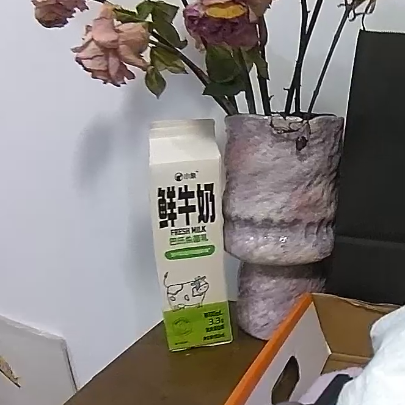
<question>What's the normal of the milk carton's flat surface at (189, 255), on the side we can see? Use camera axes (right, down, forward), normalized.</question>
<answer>[0.11, 0.17, -0.98]</answer>
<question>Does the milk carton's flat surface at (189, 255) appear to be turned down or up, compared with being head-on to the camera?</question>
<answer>Down.</answer>
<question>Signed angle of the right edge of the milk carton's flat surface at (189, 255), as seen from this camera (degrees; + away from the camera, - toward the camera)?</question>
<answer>6</answer>
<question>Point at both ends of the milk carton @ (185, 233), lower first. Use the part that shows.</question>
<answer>(197, 347) and (184, 119)</answer>
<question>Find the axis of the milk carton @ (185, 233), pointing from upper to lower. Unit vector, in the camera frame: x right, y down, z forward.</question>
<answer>[0.04, 0.99, 0.15]</answer>
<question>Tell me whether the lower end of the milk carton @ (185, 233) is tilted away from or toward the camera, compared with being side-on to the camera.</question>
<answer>Away.</answer>
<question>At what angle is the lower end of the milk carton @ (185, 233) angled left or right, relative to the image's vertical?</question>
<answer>3 degrees right.</answer>
